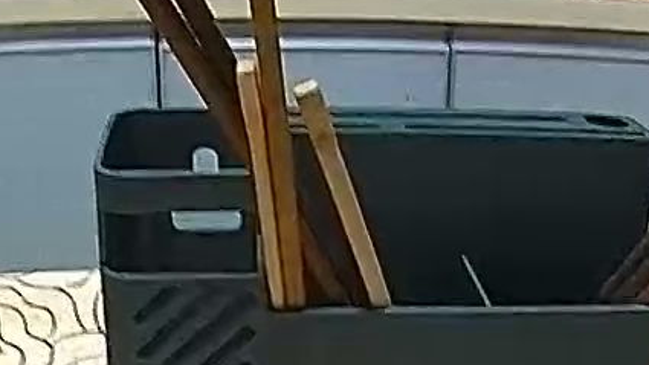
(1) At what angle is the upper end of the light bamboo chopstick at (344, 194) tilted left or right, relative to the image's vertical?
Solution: left by 19°
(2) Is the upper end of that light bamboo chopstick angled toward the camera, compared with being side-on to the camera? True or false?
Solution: true
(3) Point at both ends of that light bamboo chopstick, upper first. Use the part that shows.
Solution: (302, 80) and (382, 308)
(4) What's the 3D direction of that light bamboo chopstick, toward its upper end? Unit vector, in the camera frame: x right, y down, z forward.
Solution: (-0.27, -0.73, -0.63)
